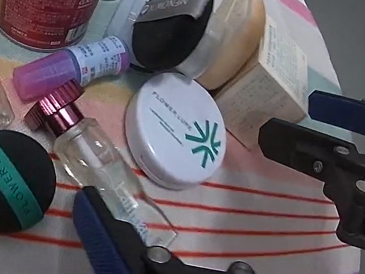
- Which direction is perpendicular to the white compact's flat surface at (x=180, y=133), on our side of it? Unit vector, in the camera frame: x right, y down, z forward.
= (0.57, -0.30, -0.76)
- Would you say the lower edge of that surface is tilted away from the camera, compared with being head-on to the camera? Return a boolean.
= False
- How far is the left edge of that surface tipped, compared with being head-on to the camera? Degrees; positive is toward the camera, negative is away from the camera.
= 37
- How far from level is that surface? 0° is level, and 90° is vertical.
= 2°
